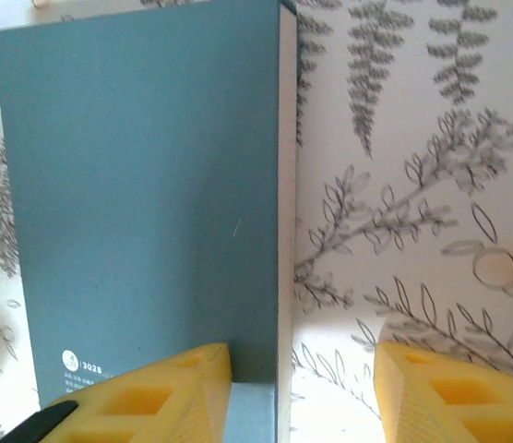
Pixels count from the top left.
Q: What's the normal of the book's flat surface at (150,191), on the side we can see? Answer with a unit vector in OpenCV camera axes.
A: (-0.42, 0.15, -0.90)
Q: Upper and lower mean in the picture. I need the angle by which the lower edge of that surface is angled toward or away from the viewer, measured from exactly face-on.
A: away from the viewer by 6 deg
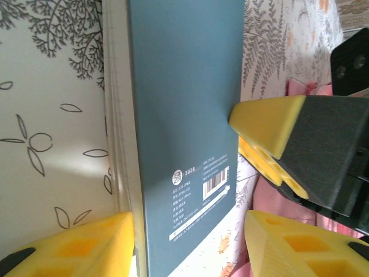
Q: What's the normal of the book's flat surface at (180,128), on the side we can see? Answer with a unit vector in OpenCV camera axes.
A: (0.79, 0.16, -0.59)
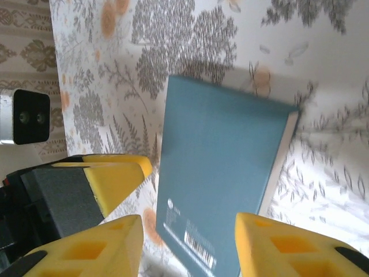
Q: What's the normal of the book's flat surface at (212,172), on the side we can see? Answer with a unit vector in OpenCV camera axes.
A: (-0.75, 0.16, -0.64)
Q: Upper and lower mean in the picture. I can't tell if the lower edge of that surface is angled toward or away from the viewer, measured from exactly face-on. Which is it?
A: away from the viewer
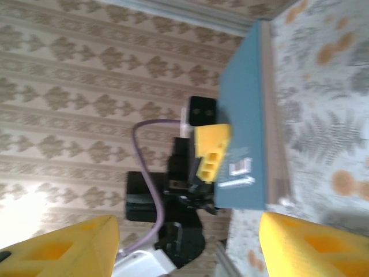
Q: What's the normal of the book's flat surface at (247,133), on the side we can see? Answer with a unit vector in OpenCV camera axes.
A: (-0.97, -0.13, -0.19)
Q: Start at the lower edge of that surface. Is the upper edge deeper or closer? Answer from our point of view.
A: deeper
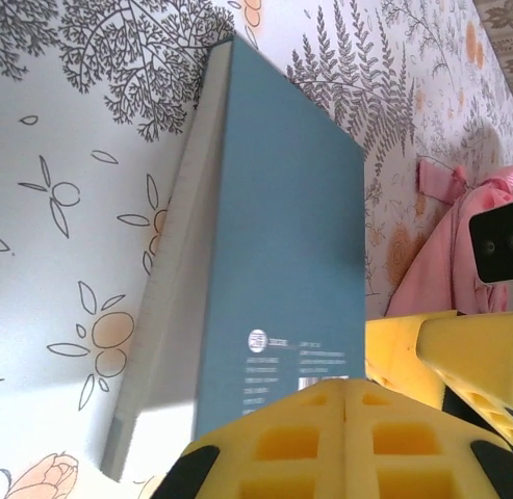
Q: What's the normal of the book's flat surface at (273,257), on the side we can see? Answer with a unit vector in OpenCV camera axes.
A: (0.72, -0.11, -0.69)
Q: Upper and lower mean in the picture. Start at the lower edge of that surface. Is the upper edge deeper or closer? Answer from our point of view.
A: deeper
